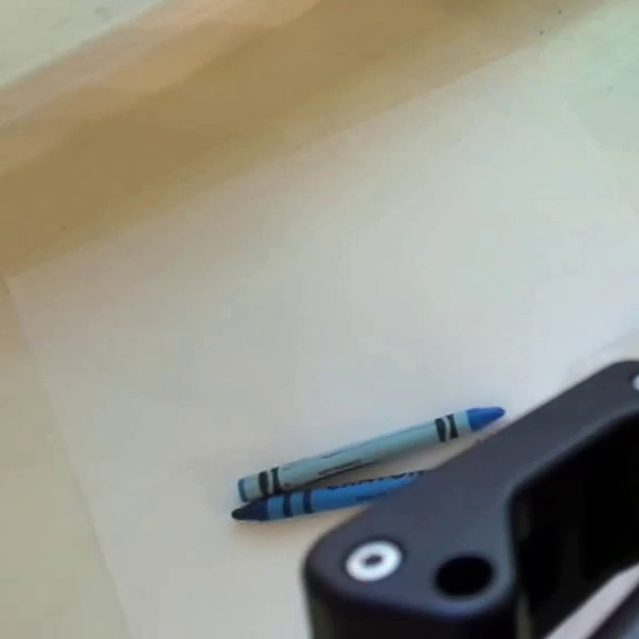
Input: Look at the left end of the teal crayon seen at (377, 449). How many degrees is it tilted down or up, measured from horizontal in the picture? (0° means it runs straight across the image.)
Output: down by 17 degrees
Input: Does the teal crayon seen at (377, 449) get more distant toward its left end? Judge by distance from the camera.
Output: yes
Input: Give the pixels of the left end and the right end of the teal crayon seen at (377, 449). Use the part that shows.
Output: (237, 492) and (503, 410)
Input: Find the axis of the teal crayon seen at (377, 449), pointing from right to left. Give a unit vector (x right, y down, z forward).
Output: [-0.94, 0.27, 0.21]
